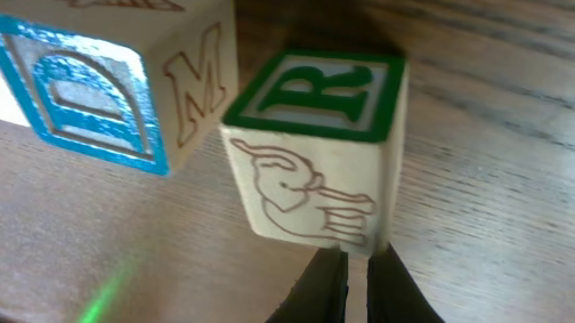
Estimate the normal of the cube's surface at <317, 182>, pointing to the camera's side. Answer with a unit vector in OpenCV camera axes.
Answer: x=-0.30, y=0.69, z=-0.66
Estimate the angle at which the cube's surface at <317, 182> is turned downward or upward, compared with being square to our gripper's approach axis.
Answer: Downward by 13 degrees.
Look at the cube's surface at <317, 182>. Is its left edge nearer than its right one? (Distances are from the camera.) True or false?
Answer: False.
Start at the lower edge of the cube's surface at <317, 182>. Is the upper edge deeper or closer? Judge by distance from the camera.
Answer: Closer.
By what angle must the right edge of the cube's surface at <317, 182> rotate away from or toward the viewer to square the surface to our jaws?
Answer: Turn it away from the viewer by 9 degrees.
